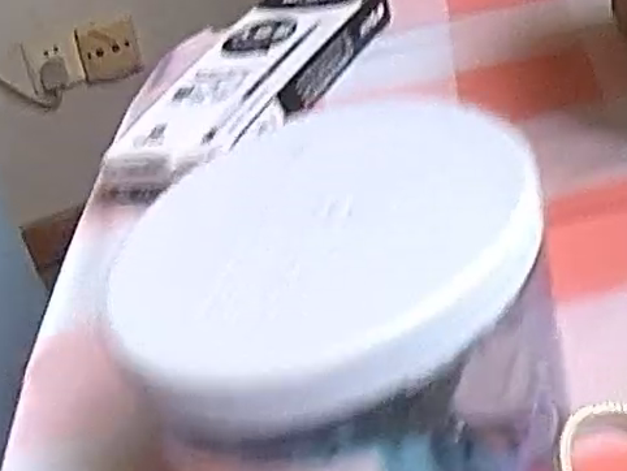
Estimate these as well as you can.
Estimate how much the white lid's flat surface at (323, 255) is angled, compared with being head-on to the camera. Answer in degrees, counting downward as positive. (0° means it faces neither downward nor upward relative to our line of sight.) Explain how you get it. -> Normal (right, down, forward): (-0.27, -0.79, -0.55)
Result: -54
